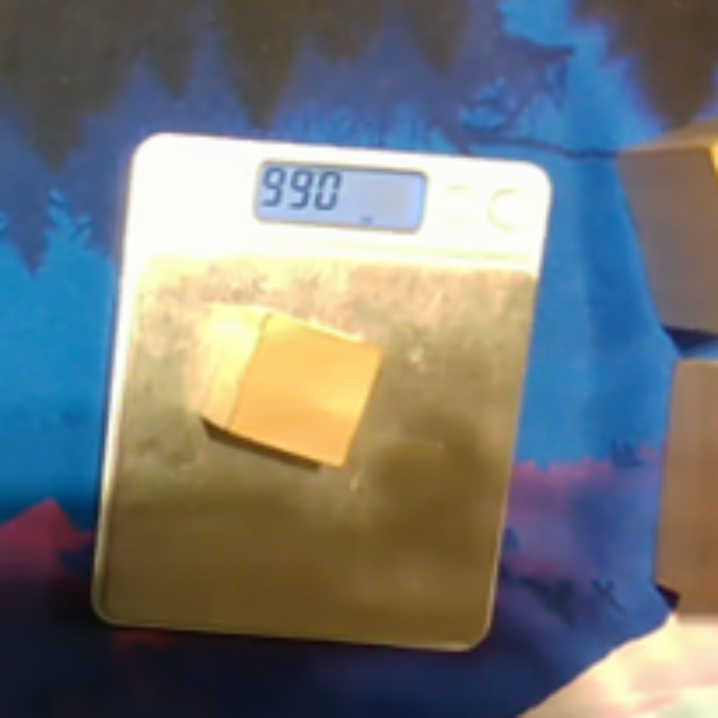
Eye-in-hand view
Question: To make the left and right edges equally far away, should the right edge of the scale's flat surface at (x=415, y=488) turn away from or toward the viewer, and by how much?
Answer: Turn it 18° toward the viewer

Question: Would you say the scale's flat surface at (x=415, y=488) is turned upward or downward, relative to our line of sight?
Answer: Down

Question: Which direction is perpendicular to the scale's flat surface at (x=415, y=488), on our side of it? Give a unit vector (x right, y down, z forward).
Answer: (0.28, 0.08, -0.96)

